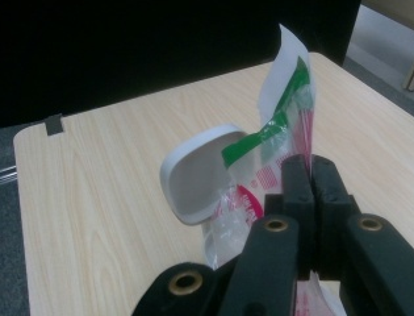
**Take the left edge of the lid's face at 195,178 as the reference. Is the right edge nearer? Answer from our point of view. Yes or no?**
No.

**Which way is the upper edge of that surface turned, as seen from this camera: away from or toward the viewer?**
Toward the viewer.

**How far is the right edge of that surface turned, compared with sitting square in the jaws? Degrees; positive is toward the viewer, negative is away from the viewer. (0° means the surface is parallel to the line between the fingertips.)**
-44

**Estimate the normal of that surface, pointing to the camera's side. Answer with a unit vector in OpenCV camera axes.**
x=0.57, y=0.56, z=-0.60

